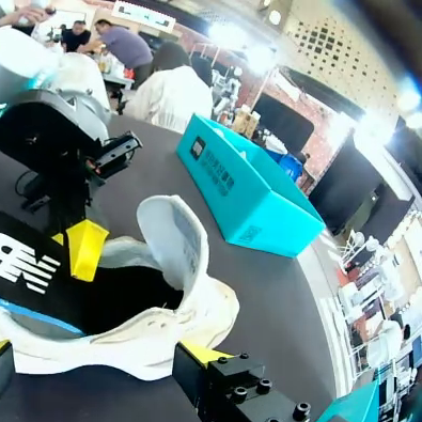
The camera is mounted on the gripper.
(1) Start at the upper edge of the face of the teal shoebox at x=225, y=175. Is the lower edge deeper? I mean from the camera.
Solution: No.
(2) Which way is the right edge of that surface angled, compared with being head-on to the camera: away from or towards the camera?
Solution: Towards.
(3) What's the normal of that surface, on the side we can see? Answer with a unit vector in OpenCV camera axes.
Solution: (-0.75, -0.20, -0.63)
